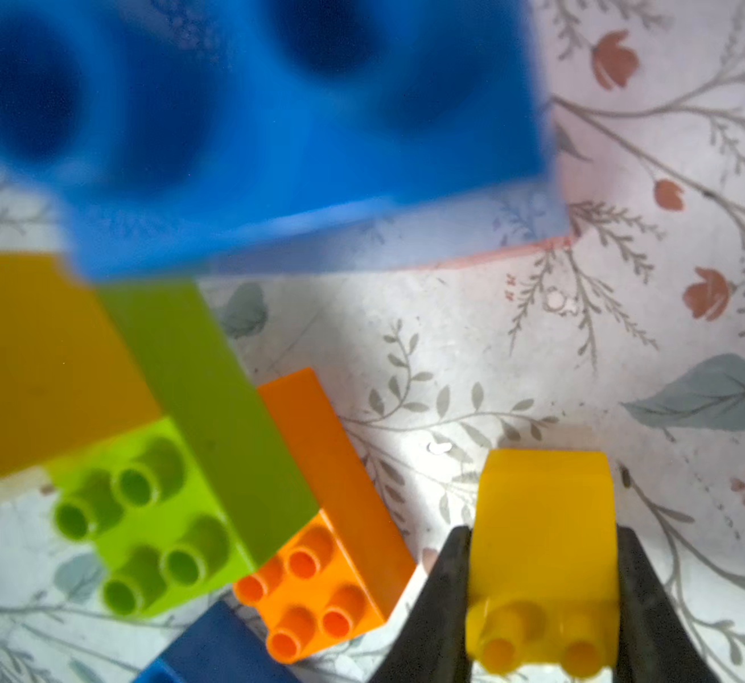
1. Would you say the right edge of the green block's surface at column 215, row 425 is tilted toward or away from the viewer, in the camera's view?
Away.
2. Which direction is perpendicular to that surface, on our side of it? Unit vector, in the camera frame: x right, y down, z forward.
(0.75, -0.40, -0.52)
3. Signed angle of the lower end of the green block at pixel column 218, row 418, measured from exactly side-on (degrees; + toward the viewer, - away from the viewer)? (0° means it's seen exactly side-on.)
2
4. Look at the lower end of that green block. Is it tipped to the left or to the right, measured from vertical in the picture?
Right.
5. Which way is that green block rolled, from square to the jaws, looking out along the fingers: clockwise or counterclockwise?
CCW.
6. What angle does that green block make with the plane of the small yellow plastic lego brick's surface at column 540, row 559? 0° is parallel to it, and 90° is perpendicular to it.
33°.
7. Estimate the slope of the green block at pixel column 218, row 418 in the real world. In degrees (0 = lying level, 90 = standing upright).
2°.
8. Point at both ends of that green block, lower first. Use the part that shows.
column 292, row 541 and column 135, row 278
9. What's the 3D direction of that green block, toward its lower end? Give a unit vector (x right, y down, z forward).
(0.46, 0.89, -0.04)
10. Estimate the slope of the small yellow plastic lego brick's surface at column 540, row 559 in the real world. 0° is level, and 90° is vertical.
36°.
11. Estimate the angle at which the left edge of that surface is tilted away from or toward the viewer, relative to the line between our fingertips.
3° away.
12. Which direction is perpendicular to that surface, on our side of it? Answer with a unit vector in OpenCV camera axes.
(-0.41, -0.44, -0.80)
